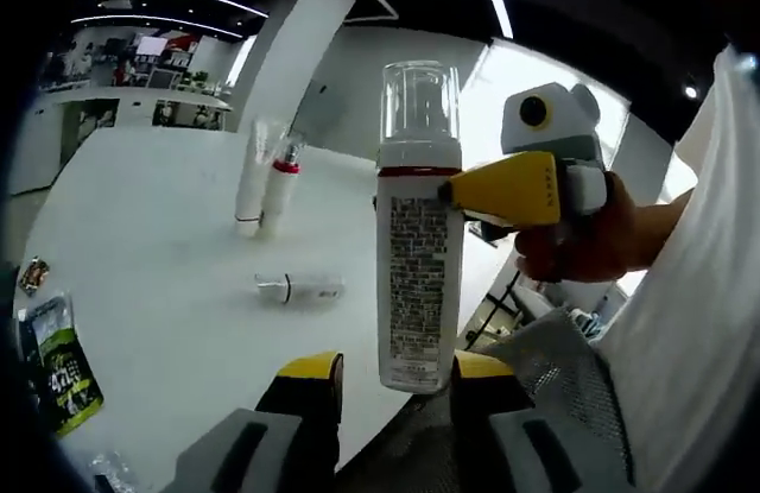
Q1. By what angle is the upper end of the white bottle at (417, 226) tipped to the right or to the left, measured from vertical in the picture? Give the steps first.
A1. Ends: upper (418, 62); lower (409, 392)
Result: Right by 2 deg

